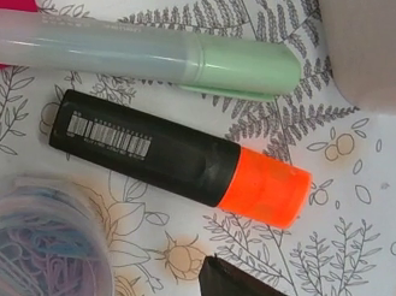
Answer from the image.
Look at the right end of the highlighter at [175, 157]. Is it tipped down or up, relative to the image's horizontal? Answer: down
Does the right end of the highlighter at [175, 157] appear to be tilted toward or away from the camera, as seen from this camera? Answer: away
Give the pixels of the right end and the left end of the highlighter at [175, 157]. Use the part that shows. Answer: [303, 204] and [56, 114]
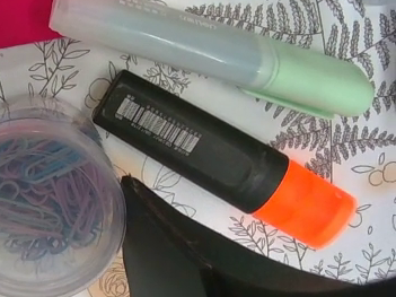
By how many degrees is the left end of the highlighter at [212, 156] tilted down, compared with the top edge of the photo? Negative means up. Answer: -30
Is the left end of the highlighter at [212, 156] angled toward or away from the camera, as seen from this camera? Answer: toward
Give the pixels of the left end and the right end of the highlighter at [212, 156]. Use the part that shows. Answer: [104, 94] and [342, 230]
